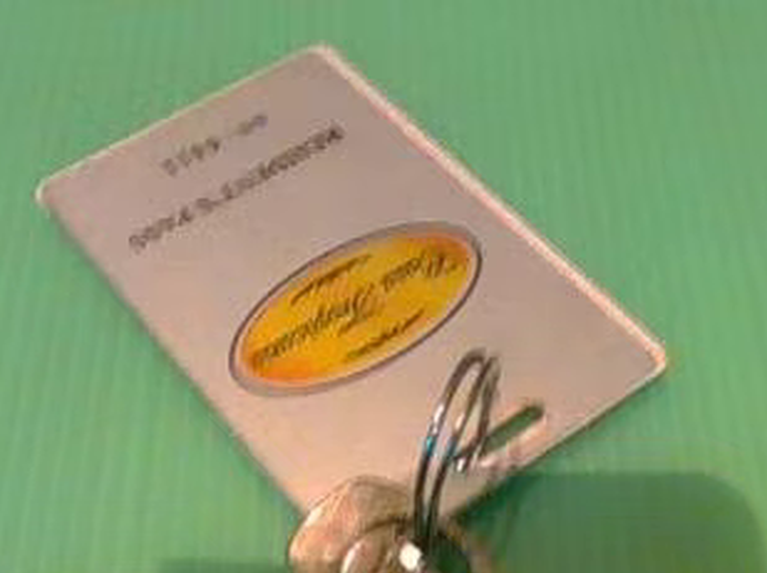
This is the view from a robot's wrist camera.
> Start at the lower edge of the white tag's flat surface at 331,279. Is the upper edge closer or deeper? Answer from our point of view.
deeper
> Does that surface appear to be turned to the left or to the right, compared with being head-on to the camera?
to the left
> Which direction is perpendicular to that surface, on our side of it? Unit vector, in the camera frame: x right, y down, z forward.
(-0.12, -0.69, -0.72)
